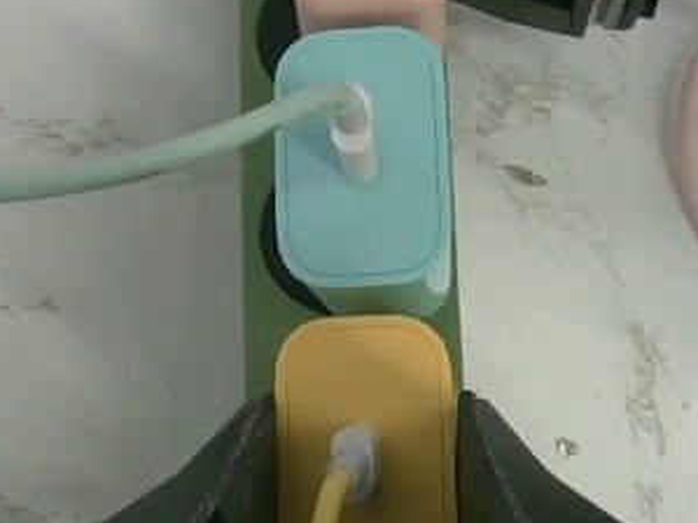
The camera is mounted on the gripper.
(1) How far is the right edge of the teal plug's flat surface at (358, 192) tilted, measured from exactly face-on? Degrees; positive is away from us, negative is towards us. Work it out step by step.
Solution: Normal (right, down, forward): (-0.10, -0.30, -0.95)
Result: -6
